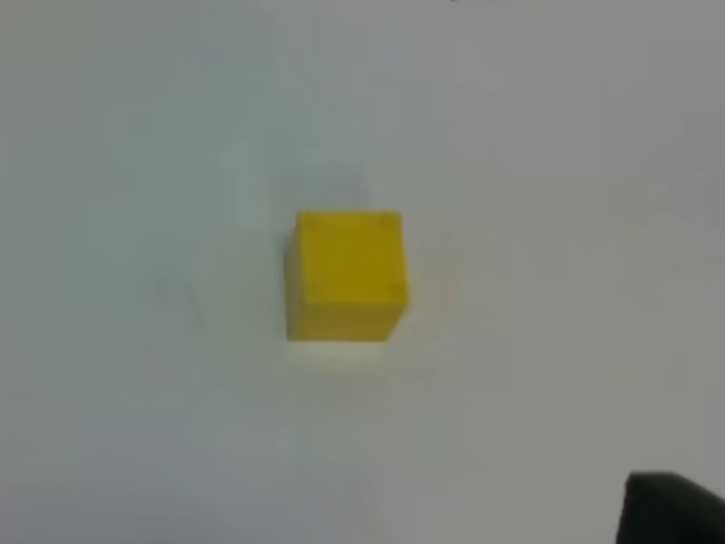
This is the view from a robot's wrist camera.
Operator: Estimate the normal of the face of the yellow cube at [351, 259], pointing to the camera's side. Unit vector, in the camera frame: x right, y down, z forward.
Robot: [0.18, -0.43, -0.88]
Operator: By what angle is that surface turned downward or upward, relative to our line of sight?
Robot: 27° up
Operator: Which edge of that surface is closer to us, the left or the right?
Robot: left
